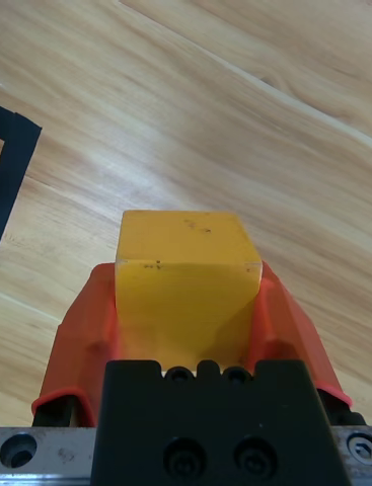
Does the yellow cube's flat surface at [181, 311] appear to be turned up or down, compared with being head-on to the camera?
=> down
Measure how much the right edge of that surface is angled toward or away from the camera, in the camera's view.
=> 3 degrees away from the camera
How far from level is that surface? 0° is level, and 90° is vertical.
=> 5 degrees
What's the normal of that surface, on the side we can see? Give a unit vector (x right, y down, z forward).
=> [0.05, 0.39, -0.92]
